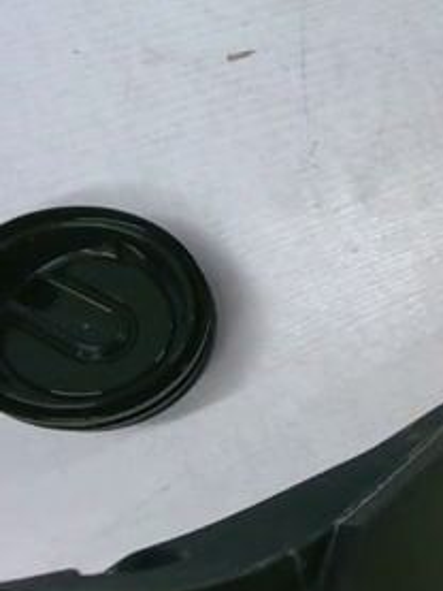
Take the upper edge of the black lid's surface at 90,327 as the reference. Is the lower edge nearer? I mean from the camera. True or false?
true
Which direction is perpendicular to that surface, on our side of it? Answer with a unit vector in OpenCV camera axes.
x=-0.01, y=-0.30, z=-0.95
